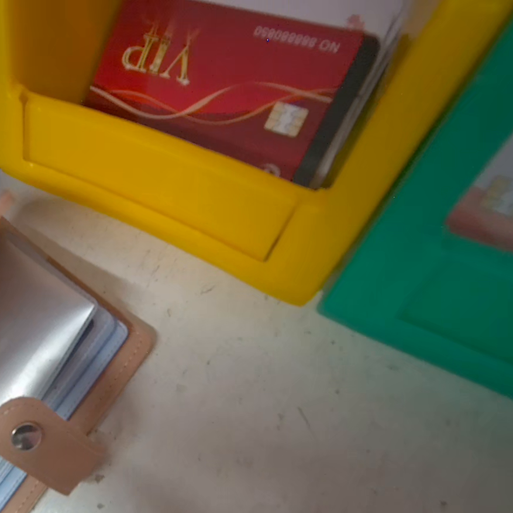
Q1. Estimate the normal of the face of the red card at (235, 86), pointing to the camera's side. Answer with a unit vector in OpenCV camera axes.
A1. [0.01, -0.15, -0.99]

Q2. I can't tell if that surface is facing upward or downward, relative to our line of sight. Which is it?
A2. Upward.

